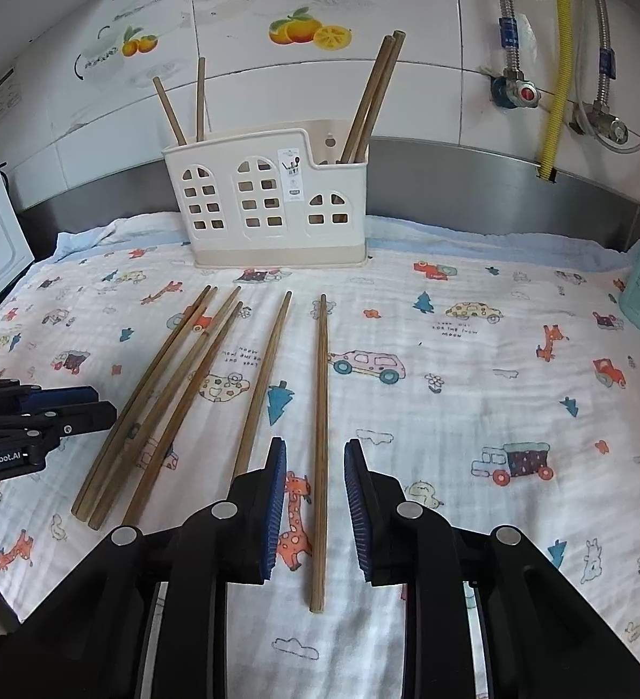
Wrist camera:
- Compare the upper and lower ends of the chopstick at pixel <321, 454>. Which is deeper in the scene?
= Upper
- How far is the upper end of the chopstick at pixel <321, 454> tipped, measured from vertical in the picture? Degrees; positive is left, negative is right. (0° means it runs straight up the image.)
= -1
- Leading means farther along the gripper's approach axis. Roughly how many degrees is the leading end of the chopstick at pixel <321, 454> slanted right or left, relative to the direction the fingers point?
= Right by 2 degrees
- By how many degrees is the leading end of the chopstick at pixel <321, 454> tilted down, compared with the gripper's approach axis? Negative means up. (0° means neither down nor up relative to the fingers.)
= -33
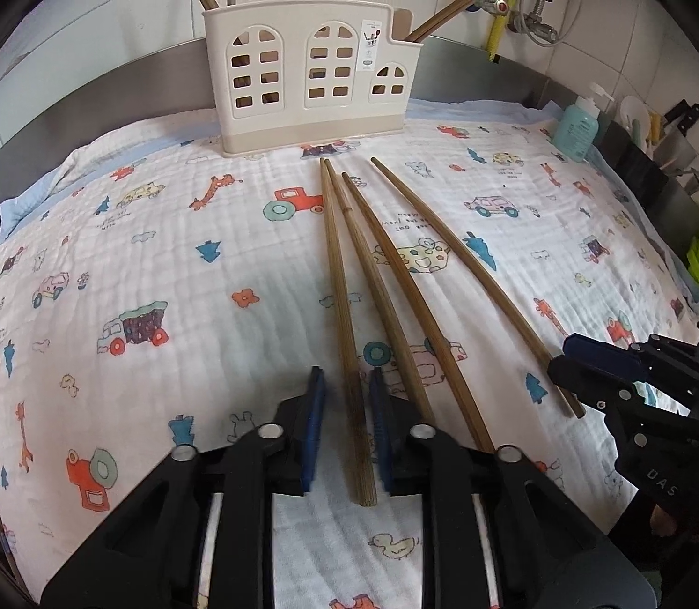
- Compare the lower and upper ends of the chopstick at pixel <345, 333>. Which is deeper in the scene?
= Upper
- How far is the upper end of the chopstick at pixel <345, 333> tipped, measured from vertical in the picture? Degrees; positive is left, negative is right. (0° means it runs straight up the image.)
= 8
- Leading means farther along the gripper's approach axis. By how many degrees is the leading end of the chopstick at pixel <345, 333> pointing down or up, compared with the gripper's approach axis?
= Up by 44 degrees
